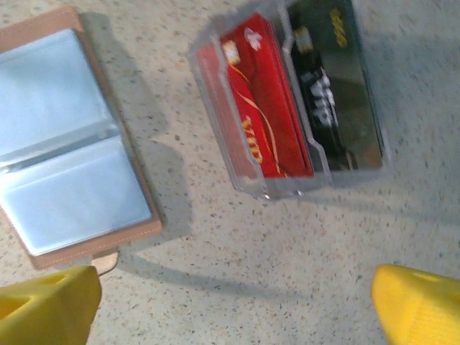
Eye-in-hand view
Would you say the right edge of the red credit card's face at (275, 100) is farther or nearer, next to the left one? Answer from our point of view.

nearer

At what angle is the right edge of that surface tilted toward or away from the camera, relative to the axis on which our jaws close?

toward by 40°

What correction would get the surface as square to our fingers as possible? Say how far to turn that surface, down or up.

turn it up by 3°

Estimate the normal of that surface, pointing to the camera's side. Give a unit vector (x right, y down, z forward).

x=-0.64, y=0.37, z=-0.67

